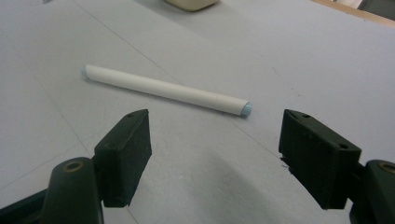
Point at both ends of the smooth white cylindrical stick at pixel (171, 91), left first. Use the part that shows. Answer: (82, 69) and (251, 110)
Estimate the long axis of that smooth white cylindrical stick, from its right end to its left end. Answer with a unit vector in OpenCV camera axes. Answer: x=-0.96, y=-0.24, z=0.12
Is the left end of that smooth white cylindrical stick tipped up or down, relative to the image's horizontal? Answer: Up.
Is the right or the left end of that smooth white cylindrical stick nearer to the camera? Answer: The right end.
